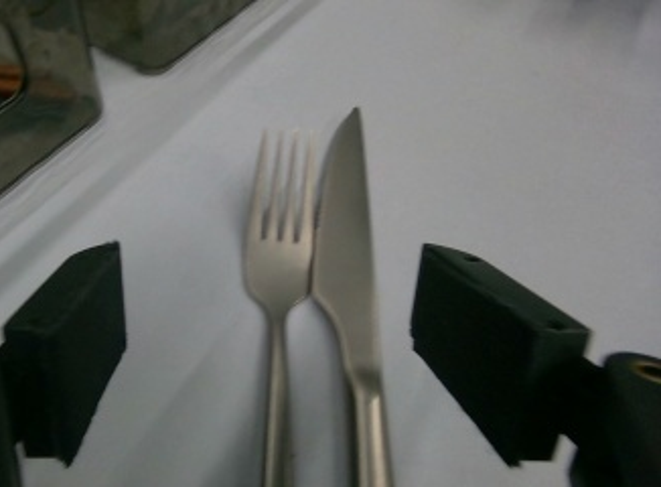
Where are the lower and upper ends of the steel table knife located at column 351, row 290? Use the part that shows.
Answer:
column 370, row 486 and column 333, row 112
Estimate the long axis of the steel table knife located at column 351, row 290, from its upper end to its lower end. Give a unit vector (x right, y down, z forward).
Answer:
[0.06, 0.83, -0.55]
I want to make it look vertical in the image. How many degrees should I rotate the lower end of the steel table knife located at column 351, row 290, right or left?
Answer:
turn it 6° left
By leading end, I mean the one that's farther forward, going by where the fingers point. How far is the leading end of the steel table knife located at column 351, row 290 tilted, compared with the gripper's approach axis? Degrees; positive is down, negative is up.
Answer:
-39
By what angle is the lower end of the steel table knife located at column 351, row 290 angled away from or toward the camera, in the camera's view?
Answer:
32° toward
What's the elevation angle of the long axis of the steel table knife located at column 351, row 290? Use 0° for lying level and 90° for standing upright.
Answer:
1°
